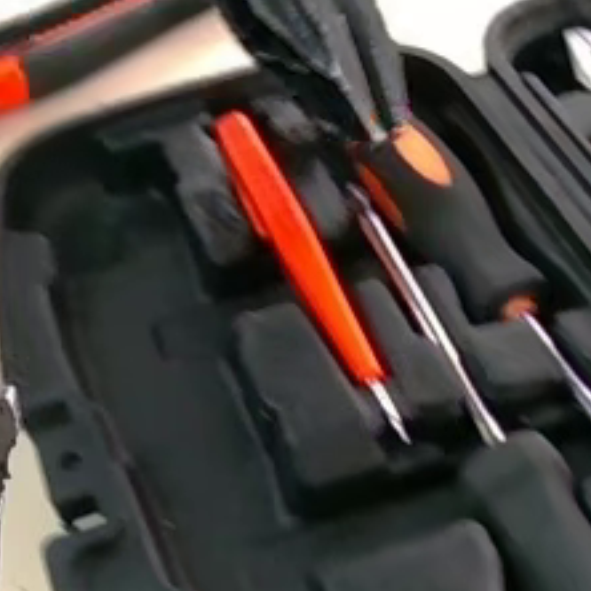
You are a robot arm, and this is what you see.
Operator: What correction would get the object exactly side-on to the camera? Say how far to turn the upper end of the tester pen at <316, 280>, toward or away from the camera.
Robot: Turn it 40 deg toward the camera
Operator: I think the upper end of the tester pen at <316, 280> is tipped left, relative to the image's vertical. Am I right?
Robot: Yes
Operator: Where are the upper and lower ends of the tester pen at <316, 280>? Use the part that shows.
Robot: <223, 114> and <406, 442>
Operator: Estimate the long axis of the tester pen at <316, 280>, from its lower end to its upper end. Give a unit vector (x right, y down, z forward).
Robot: (-0.37, -0.69, 0.62)
